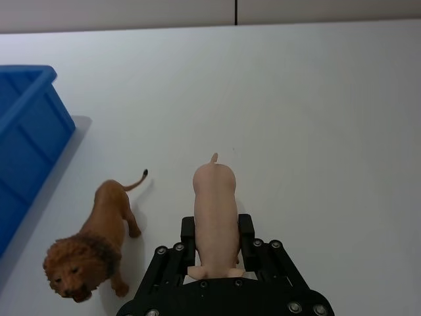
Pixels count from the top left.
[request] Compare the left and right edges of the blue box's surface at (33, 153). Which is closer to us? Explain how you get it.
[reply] Normal (right, down, forward): x=1.00, y=0.04, z=-0.02
Result: left
